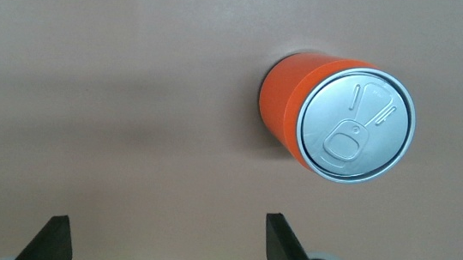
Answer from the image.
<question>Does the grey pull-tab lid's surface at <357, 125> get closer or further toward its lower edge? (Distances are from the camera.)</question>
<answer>Further</answer>
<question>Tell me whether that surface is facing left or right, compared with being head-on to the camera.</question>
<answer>Right</answer>
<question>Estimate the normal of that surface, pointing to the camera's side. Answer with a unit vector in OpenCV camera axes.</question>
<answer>x=0.11, y=0.28, z=-0.95</answer>
